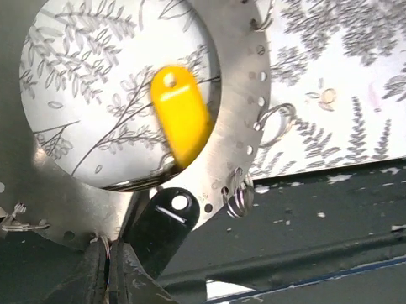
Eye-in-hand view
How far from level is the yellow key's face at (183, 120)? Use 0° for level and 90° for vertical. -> 1°
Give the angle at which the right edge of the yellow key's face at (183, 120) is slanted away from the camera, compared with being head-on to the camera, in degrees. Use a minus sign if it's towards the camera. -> 23
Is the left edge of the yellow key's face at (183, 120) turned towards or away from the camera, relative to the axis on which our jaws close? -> towards
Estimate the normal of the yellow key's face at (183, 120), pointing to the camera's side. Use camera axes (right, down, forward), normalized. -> [0.43, 0.11, -0.89]
